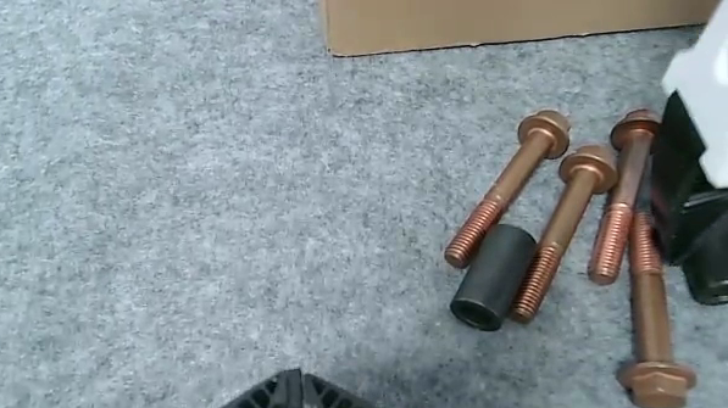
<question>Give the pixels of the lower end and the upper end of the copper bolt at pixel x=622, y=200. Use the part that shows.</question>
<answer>x=601, y=284 and x=643, y=109</answer>
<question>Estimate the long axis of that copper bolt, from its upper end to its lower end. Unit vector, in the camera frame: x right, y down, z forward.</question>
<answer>[-0.36, 0.78, -0.51]</answer>
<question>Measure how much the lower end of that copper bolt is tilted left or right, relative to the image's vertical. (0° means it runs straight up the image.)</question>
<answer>14 deg left</answer>
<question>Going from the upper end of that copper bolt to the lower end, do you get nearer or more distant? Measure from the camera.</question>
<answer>nearer</answer>
